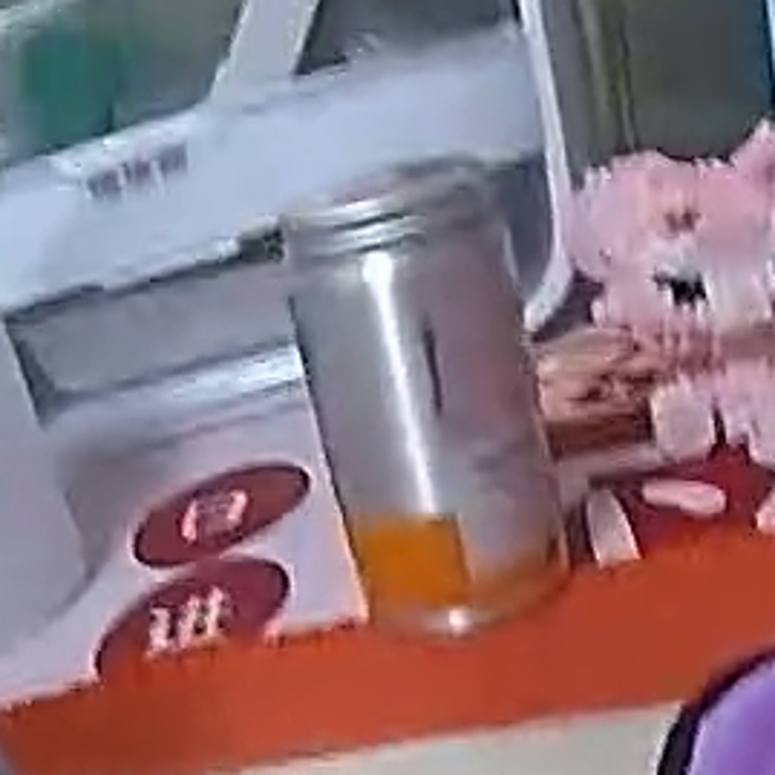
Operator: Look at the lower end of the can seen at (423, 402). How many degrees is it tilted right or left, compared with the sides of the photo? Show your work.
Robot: Ends: lower (467, 629); upper (384, 177)
Result: 10° right
